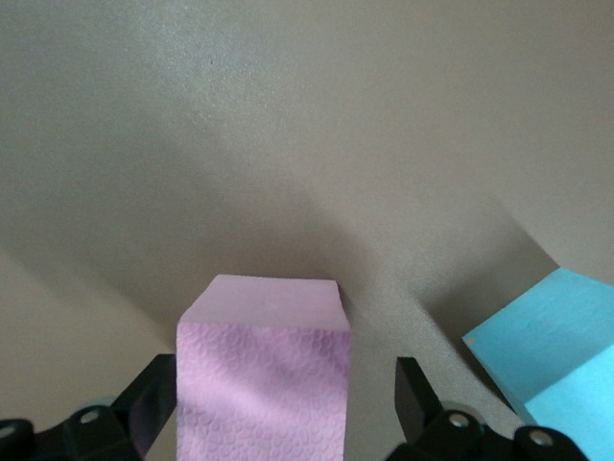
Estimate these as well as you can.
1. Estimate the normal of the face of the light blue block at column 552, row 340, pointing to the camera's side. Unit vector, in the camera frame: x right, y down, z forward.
x=-0.62, y=-0.78, z=-0.10
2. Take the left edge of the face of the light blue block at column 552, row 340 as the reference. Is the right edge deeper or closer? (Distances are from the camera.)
closer
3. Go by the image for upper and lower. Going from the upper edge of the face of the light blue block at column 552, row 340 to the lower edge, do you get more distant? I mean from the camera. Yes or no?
no
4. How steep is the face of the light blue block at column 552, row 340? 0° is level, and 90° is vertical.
90 degrees
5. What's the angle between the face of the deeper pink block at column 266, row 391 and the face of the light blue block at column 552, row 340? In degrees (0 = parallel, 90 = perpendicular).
90 degrees
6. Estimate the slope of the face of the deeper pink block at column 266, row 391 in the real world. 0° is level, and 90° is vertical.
1 degree
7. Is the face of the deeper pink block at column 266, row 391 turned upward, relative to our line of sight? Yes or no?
no
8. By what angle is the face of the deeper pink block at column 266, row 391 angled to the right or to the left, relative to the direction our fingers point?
1 degree to the right
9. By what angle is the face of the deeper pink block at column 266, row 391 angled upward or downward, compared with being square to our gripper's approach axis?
3 degrees downward
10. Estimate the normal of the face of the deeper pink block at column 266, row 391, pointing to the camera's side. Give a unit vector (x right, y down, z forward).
x=0.01, y=0.13, z=-0.99
